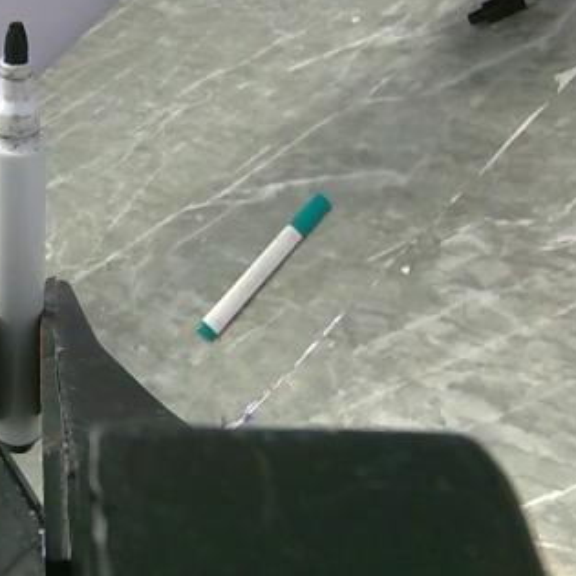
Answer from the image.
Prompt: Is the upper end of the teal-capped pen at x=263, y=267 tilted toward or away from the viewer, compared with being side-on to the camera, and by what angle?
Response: 16° away

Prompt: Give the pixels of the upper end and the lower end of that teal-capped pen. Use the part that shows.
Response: x=325, y=197 and x=202, y=336

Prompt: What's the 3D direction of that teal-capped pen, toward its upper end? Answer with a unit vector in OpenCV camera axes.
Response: [0.62, -0.74, 0.27]

